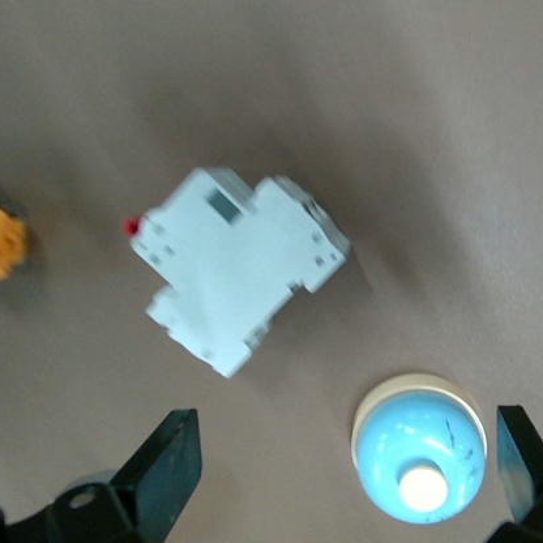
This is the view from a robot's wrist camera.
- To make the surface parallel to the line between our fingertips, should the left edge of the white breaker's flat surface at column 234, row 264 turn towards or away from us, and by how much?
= Turn it 1 degree towards us
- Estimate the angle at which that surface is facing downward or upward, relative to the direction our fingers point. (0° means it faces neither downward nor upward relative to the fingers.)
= 1 degree downward
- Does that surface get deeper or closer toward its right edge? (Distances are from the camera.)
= Closer
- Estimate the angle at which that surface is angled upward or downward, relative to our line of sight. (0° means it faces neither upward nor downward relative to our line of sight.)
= 12 degrees downward
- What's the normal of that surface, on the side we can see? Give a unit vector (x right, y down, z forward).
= x=-0.22, y=0.21, z=-0.95
